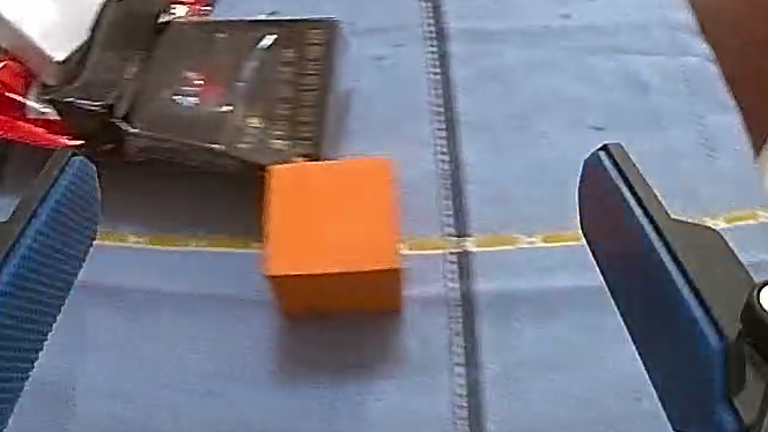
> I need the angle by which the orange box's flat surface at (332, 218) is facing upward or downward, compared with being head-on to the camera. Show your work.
Normal (right, down, forward): (-0.02, -0.44, -0.90)
Result: up by 26°
